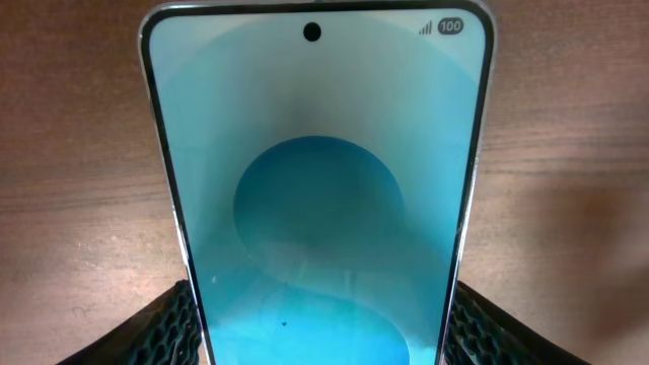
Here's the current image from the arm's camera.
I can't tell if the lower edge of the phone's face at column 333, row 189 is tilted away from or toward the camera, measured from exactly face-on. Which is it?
Away from the camera.
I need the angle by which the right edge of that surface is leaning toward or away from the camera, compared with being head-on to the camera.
Toward the camera by 1 degree.
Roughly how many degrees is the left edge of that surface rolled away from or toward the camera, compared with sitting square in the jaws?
Away from the camera by 2 degrees.
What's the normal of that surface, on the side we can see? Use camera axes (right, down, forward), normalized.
x=-0.05, y=0.38, z=-0.93
